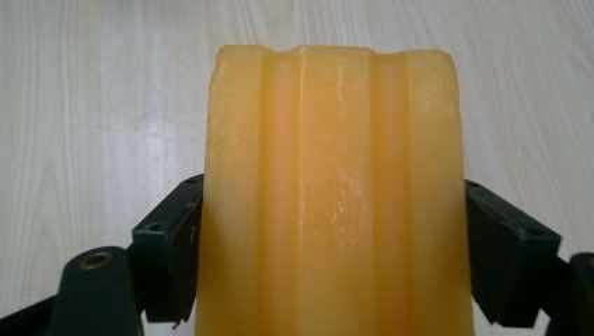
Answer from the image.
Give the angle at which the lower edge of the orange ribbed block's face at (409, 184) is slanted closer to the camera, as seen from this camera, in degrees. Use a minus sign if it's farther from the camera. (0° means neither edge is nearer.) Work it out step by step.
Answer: Normal (right, down, forward): x=0.00, y=-0.12, z=-0.99
Result: 4
